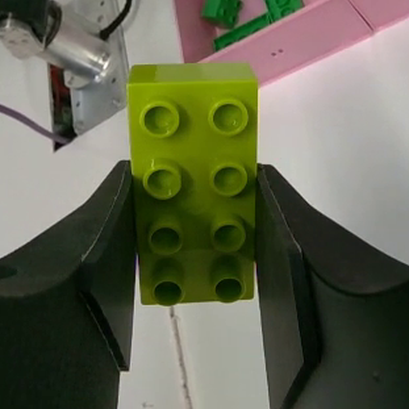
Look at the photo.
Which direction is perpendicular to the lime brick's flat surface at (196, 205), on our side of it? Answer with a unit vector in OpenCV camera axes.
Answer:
x=0.06, y=0.45, z=-0.89
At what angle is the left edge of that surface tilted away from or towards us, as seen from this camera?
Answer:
towards by 3°
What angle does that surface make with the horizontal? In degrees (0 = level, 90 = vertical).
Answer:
52°
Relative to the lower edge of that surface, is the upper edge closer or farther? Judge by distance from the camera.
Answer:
closer
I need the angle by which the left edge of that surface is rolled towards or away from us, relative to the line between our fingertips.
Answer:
towards by 3°
